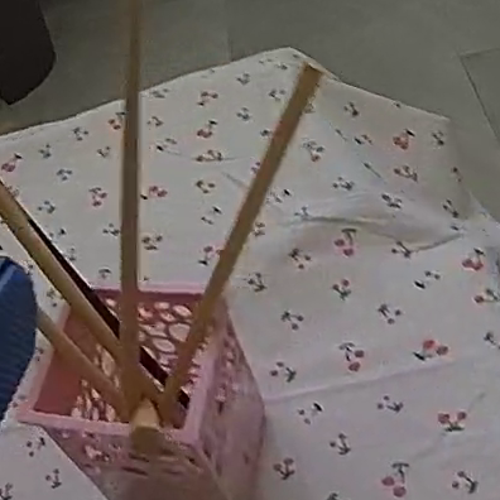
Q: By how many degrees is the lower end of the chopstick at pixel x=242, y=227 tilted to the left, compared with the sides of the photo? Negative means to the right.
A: 24
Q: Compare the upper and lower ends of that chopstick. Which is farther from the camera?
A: lower
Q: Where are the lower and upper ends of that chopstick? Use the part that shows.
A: x=171, y=390 and x=313, y=64
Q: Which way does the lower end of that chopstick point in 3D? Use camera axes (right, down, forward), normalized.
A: x=-0.36, y=0.82, z=0.45
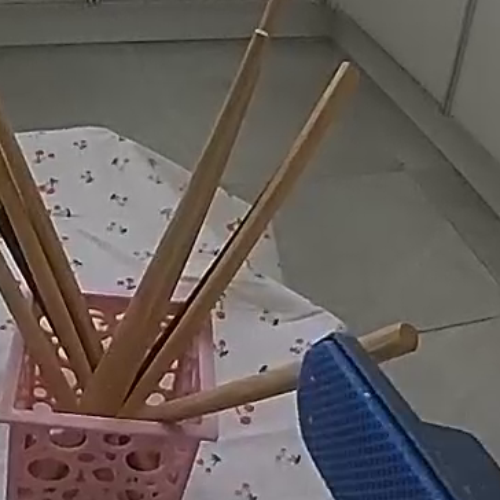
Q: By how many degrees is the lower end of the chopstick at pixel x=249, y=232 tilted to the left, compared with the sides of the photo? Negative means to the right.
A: 34
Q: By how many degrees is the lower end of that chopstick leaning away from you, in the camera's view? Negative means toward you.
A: 3
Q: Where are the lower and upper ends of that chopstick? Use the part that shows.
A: x=136, y=392 and x=353, y=66
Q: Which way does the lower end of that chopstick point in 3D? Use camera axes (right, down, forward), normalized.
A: x=-0.56, y=0.82, z=0.07
